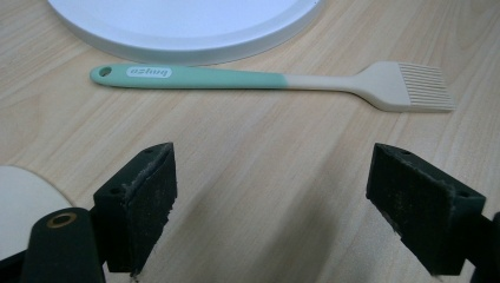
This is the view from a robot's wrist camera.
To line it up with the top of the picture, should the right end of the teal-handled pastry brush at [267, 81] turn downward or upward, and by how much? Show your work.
Ends: right [458, 88]; left [89, 75]
Result: turn it 2° up
